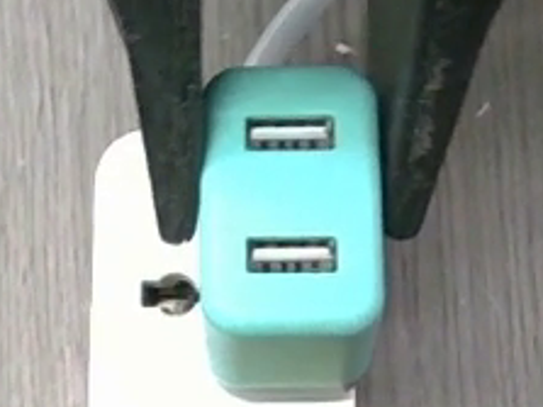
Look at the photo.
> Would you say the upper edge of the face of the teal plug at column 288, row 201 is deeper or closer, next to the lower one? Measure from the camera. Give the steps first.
Normal (right, down, forward): x=-0.01, y=-0.37, z=-0.93
Result: Deeper.
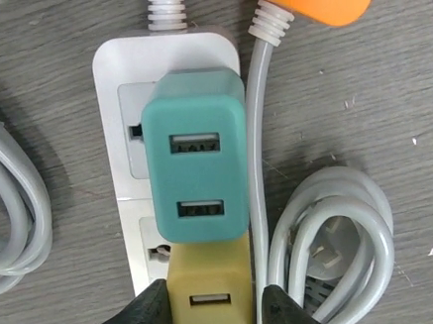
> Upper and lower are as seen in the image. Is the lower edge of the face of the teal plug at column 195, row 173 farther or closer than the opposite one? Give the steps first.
Normal (right, down, forward): x=-0.01, y=0.30, z=-0.95
Result: Farther.
